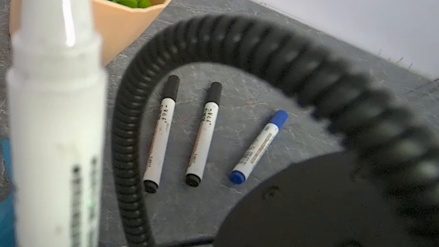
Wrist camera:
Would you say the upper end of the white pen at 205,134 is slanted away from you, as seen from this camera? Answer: yes
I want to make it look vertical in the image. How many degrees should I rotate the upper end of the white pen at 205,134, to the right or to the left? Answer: turn it 14° to the left
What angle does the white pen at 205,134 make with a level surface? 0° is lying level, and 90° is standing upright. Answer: 0°
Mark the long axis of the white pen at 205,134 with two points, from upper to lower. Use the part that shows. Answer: 217,81 and 192,186
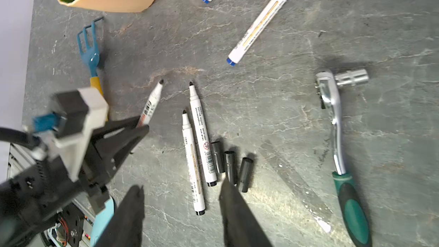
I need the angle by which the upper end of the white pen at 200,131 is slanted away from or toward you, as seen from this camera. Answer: 0°
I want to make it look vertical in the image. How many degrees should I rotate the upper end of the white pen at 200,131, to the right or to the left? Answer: turn it 12° to the right
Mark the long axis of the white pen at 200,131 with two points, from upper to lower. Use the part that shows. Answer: 190,81 and 212,186
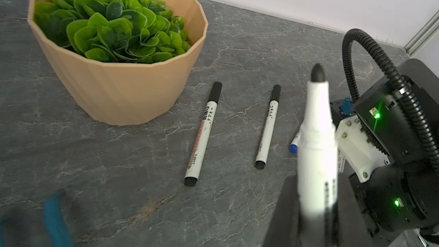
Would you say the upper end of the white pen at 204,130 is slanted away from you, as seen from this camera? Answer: yes
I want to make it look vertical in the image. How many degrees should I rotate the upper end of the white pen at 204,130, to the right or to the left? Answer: turn it 16° to the left
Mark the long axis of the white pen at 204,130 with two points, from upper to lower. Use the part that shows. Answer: 218,81 and 188,186
